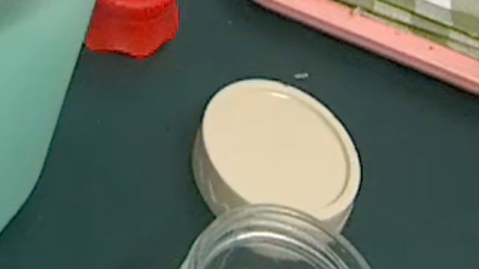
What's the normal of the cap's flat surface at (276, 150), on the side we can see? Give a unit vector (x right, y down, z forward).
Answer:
x=0.25, y=-0.65, z=-0.71
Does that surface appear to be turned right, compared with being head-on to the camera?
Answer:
yes
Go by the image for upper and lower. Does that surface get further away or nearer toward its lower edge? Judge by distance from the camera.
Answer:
nearer
